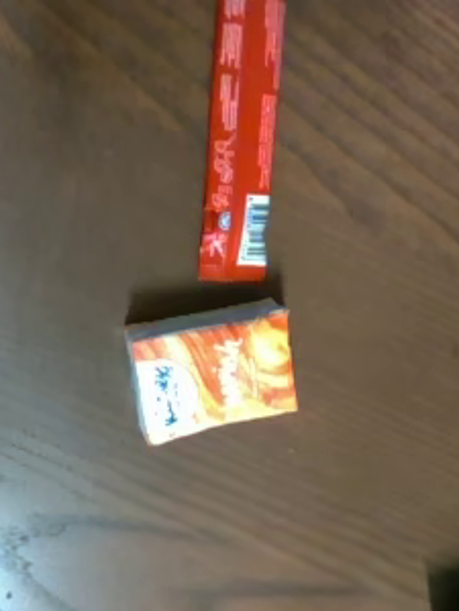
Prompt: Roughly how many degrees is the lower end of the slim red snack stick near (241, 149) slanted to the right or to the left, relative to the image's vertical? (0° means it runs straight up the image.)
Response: left by 5°

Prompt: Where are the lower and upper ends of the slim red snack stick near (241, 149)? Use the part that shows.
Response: (229, 281) and (253, 0)

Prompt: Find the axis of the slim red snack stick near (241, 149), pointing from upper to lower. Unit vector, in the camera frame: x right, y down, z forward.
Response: x=-0.08, y=0.98, z=0.16

